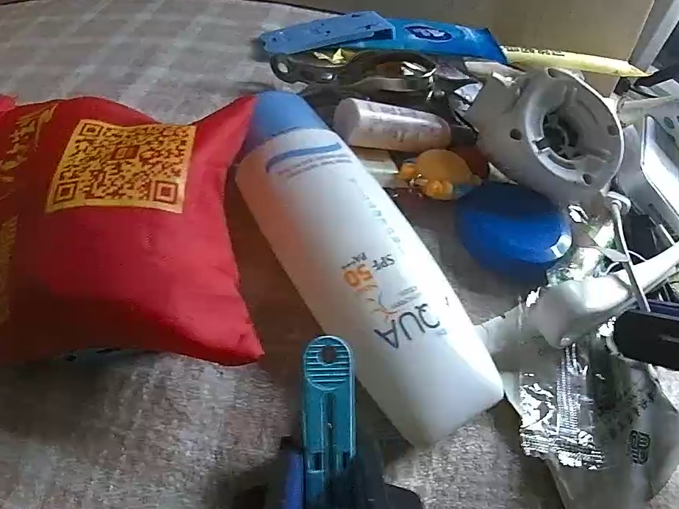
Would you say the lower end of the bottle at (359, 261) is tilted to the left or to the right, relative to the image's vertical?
To the right

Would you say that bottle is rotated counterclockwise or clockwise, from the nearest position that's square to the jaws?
Counterclockwise

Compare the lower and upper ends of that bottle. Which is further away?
The upper end

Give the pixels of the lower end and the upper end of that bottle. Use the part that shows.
(462, 424) and (248, 103)

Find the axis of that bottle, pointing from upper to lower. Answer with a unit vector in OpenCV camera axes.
(0.51, 0.78, -0.37)

